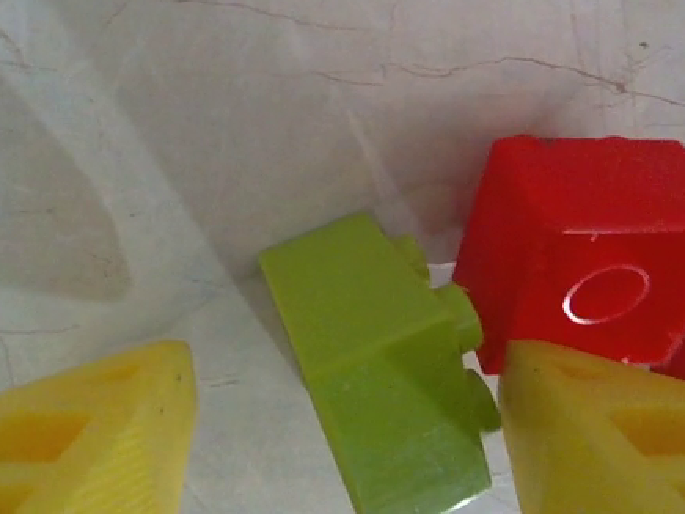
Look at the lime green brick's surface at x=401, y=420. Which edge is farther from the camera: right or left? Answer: The right edge
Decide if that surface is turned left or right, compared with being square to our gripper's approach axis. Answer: Right
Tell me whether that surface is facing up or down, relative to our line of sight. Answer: Down
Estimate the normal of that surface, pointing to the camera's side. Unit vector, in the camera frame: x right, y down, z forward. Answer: x=0.30, y=0.42, z=-0.86
